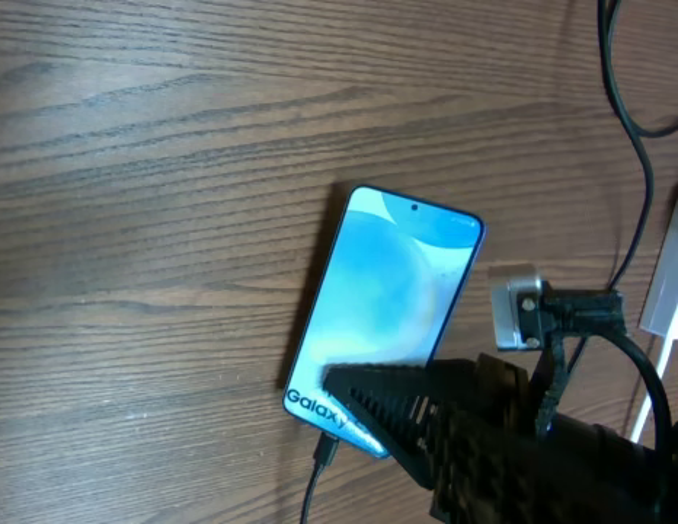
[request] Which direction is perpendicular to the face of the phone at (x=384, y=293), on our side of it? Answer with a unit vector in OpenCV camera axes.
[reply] (0.04, 0.16, -0.99)
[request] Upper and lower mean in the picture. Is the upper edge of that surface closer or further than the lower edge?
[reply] closer
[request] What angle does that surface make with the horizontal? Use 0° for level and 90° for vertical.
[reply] 33°
